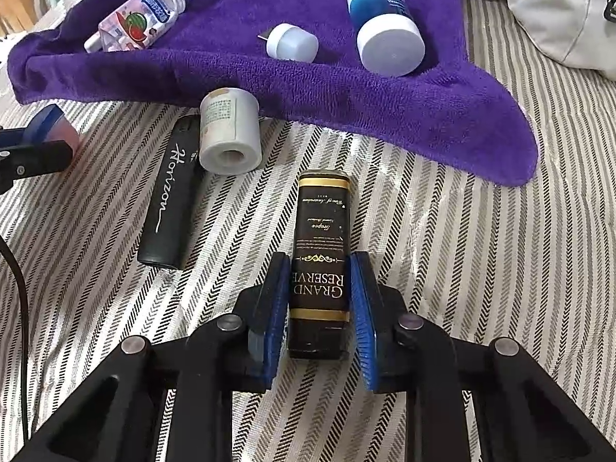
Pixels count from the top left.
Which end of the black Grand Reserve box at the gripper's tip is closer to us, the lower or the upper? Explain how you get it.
Ends: upper <324, 170>; lower <318, 359>
Axis, lower to upper (right, down, forward): [0.05, -0.96, 0.28]
Result: lower

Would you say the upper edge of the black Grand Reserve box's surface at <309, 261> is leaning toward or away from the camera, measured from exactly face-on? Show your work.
Normal (right, down, forward): [-0.06, -0.28, -0.96]
Result: away

